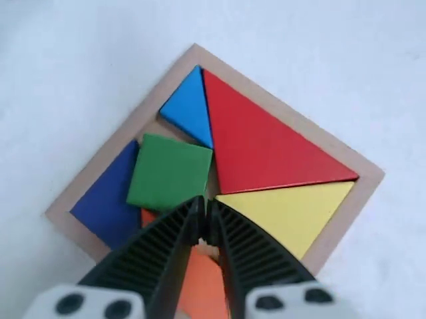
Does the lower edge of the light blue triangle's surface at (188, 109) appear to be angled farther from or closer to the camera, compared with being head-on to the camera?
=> Closer.
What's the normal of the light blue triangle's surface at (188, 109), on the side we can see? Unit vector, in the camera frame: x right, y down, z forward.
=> x=-0.01, y=-0.23, z=-0.97
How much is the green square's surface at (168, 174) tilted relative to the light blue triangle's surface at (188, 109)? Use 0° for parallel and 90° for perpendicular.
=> 2°.
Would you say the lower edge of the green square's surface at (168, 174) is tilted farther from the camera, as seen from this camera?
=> No.
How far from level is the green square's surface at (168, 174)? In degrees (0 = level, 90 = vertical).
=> 1°.
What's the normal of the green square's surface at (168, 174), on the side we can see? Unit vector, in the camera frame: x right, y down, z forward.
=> x=-0.01, y=-0.20, z=-0.98
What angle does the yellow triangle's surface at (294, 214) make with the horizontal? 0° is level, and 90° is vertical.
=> 0°.
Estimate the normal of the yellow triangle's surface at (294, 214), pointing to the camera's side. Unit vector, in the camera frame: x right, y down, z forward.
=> x=-0.02, y=-0.21, z=-0.98
